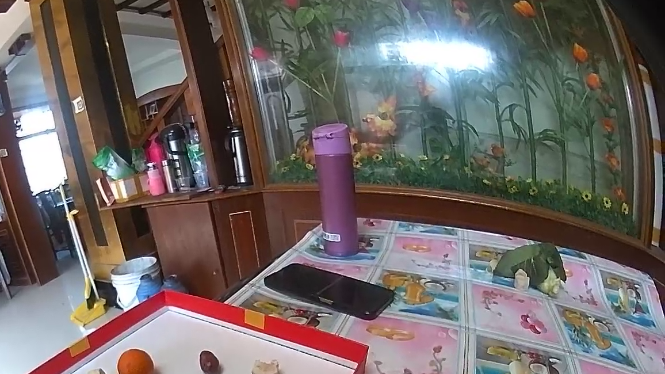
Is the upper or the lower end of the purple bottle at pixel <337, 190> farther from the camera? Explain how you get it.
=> Ends: lower <342, 256>; upper <327, 124>
Axis, upper to lower (right, down, forward): (0.08, 0.99, 0.15)
Result: Lower.
